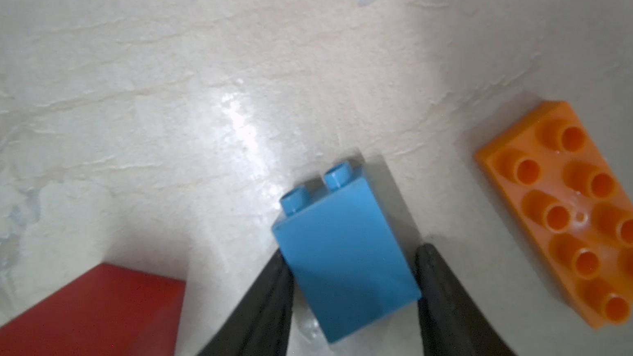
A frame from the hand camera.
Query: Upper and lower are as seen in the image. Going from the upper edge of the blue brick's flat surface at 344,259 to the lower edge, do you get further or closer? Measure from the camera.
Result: Further
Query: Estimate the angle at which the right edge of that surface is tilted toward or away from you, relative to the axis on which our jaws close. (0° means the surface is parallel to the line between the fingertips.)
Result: Toward by 2 deg
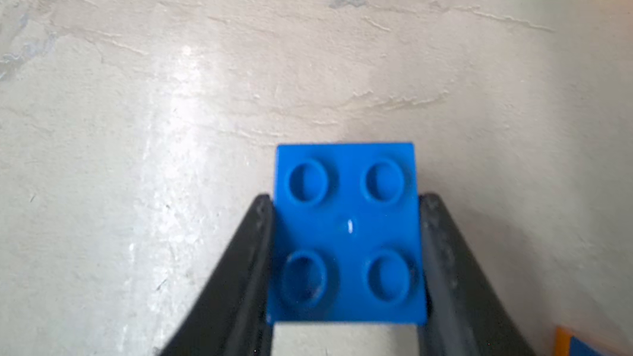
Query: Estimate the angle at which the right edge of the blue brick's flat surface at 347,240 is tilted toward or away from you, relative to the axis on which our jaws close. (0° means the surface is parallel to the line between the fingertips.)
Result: Toward by 1 deg
